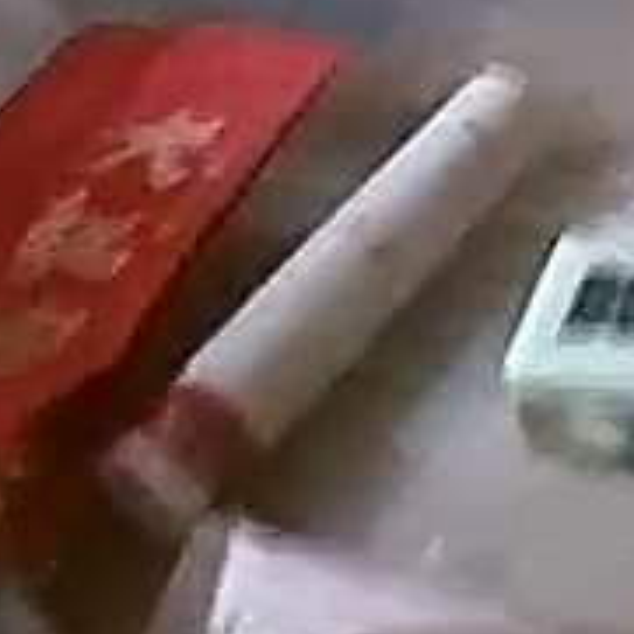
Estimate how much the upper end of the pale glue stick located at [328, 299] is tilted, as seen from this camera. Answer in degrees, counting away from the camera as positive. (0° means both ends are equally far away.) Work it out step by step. Ends: upper [529, 87]; lower [131, 513]
Axis, lower to upper (right, down, forward): x=0.59, y=-0.63, z=0.51
Result: 32
